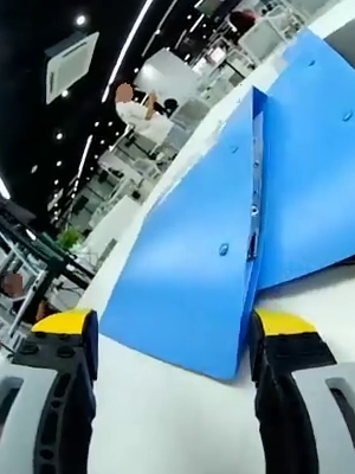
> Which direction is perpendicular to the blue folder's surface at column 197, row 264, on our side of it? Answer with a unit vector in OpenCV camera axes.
[-0.87, -0.35, -0.34]
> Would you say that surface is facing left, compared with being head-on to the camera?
Yes
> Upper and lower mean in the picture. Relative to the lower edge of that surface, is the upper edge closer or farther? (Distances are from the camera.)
Farther
